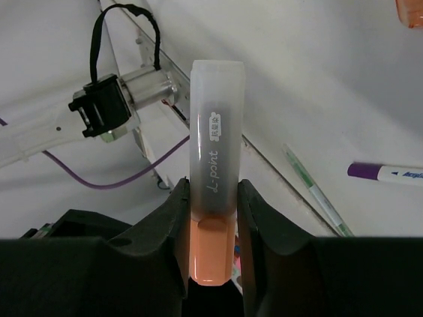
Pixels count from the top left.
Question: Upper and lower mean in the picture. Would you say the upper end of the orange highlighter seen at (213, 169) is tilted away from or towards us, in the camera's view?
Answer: Towards

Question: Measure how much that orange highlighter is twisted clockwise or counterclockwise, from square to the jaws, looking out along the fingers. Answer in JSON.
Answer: {"direction": "CW", "degrees": 3}

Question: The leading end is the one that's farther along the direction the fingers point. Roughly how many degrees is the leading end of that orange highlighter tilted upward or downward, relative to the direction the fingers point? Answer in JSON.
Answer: {"direction": "up", "degrees": 57}

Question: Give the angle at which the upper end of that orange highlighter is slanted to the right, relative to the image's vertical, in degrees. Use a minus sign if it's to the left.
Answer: 2

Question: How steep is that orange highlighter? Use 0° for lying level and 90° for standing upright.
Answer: 20 deg

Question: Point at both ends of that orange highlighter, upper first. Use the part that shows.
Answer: (217, 60) and (208, 285)

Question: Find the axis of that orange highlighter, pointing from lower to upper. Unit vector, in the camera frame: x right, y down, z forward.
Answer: x=0.04, y=-0.94, z=-0.34

